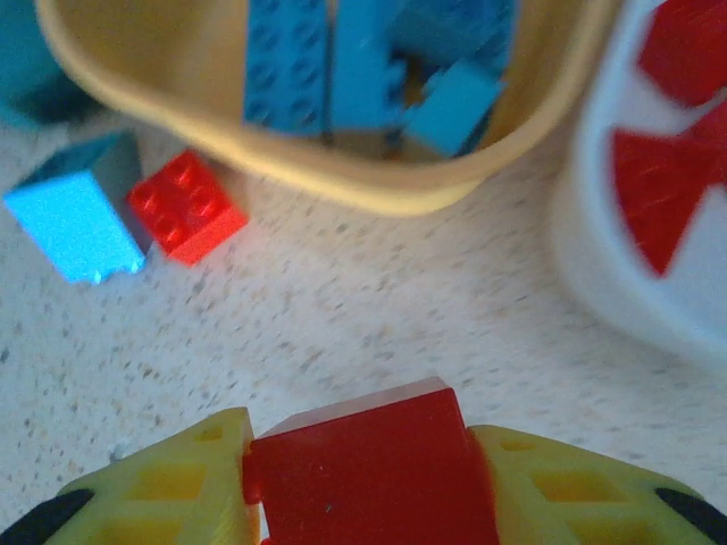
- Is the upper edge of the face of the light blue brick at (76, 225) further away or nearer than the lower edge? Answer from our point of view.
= Nearer.
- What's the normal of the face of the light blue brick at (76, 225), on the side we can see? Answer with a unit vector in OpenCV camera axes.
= x=0.17, y=0.55, z=-0.82
